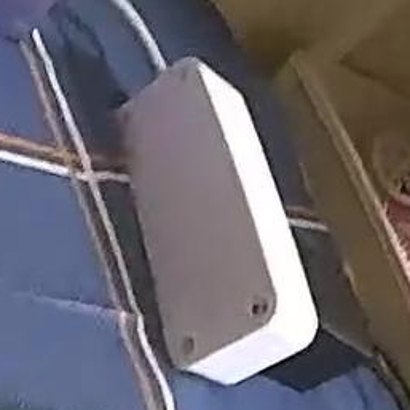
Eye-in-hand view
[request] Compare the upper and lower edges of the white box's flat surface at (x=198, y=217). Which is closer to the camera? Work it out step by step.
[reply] Normal (right, down, forward): [-0.57, -0.34, -0.75]
Result: Lower.
